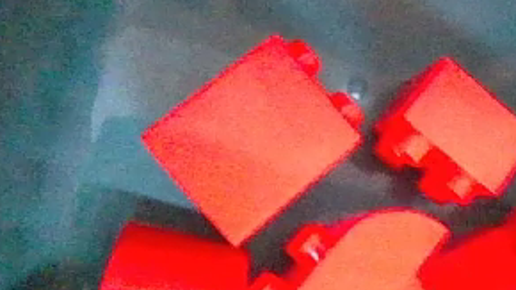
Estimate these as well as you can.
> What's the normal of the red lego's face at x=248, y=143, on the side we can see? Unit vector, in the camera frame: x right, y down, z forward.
x=0.08, y=-0.12, z=-0.99
